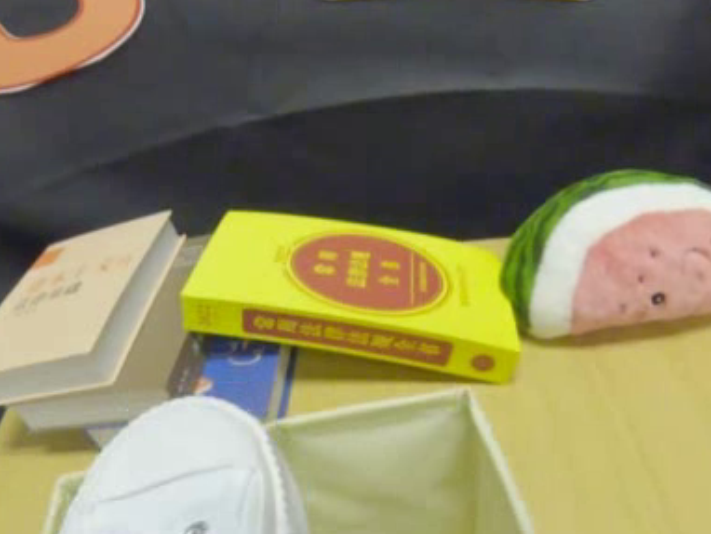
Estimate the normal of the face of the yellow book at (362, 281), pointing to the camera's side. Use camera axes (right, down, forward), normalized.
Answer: (0.14, -0.82, -0.55)
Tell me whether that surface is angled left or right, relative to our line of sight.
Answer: right
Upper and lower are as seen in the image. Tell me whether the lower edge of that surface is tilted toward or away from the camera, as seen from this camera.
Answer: toward the camera
